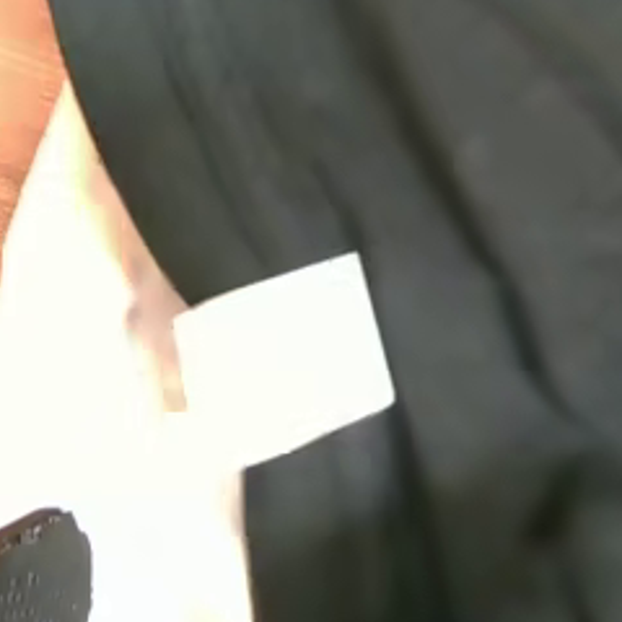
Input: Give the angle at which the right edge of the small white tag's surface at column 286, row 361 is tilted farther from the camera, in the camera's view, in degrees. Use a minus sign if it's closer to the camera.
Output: 7
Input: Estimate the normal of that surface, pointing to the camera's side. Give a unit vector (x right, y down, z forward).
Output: (0.15, -0.11, -0.98)
